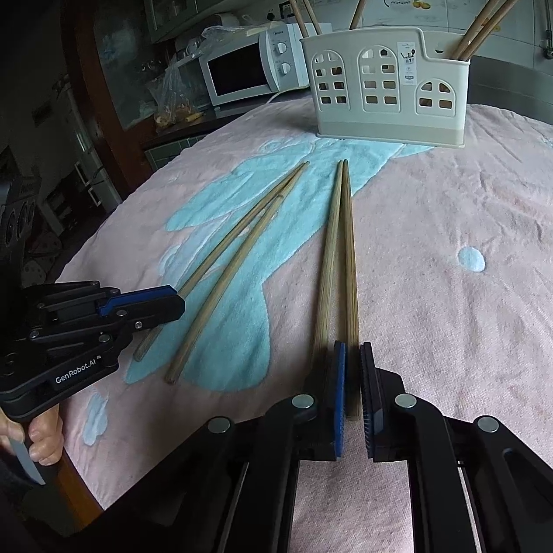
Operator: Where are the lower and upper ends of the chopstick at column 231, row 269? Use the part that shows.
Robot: column 169, row 383 and column 308, row 163
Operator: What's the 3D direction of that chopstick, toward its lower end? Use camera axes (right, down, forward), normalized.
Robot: x=-0.41, y=0.77, z=-0.49
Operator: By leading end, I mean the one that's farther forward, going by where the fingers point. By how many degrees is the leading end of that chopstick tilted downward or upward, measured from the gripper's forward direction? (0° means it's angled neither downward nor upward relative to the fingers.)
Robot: 39° upward.
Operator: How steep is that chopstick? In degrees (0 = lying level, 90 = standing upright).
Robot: 1°.
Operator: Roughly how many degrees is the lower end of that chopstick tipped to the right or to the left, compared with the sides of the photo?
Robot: 32° to the left.
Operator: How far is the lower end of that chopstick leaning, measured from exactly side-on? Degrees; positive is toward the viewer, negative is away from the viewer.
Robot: 33
